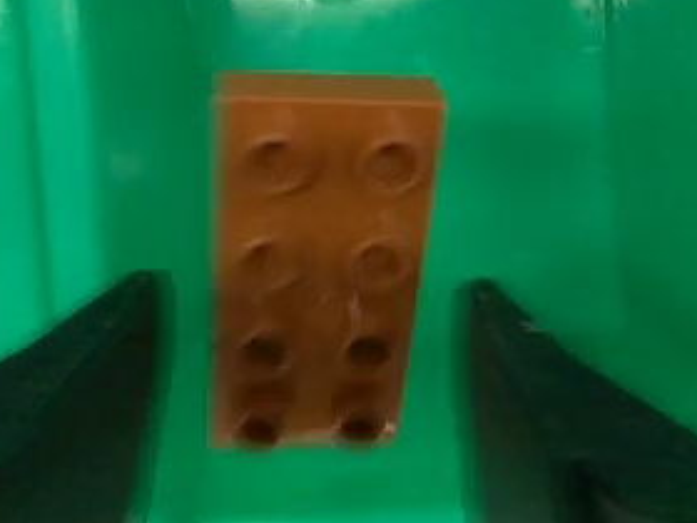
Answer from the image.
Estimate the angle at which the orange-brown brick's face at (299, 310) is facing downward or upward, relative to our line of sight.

down by 34°

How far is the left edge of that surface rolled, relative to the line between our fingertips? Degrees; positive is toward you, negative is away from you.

8

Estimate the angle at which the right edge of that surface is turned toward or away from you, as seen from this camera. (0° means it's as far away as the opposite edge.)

away by 7°

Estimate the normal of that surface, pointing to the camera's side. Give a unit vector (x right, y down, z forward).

x=0.14, y=0.51, z=-0.85

